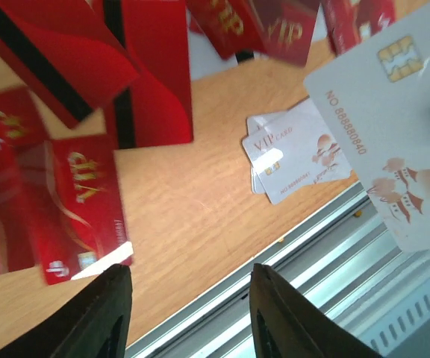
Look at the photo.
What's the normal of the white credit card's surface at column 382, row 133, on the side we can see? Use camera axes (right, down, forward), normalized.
[-0.33, 0.52, -0.78]
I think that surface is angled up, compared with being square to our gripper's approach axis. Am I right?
nope
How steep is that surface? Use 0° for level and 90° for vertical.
47°
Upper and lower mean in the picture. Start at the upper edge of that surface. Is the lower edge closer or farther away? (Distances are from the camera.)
farther away
